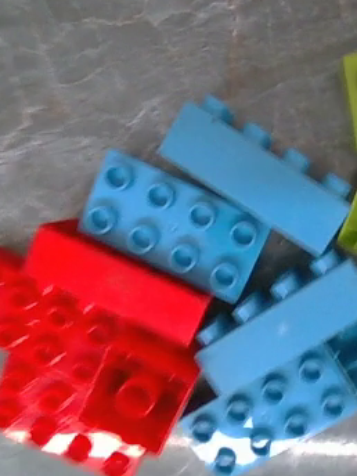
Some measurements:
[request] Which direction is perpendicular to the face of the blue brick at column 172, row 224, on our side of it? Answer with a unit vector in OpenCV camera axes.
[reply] (-0.19, 0.09, -0.98)
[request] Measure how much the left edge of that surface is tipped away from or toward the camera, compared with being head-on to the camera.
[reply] Away by 12 degrees
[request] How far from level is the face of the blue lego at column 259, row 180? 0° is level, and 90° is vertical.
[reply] 1 degree
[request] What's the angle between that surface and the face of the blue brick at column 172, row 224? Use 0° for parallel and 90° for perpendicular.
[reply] 1 degree
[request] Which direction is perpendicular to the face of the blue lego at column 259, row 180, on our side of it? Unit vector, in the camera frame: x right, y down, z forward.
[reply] (-0.21, 0.08, -0.97)
